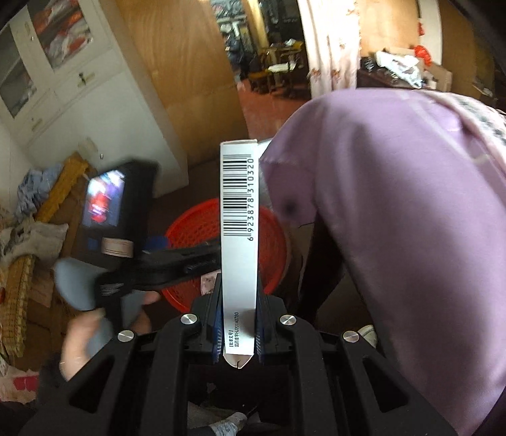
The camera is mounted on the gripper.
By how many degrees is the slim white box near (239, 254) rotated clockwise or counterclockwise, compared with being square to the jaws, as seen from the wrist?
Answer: 0°
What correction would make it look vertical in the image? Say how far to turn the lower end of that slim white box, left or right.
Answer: 0°
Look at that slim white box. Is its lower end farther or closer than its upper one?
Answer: farther
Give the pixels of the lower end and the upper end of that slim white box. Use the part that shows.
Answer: (239, 367) and (239, 139)
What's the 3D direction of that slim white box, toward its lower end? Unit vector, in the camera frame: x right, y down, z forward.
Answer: (-0.01, 1.00, 0.09)
